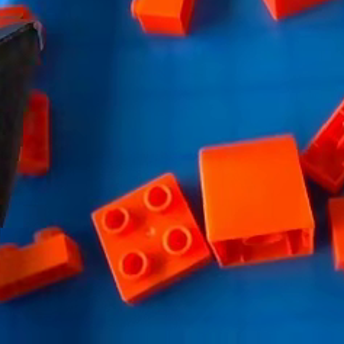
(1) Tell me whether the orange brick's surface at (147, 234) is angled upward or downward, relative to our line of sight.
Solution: Up
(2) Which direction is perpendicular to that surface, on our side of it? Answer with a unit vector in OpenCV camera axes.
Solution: (-0.11, -0.36, -0.93)
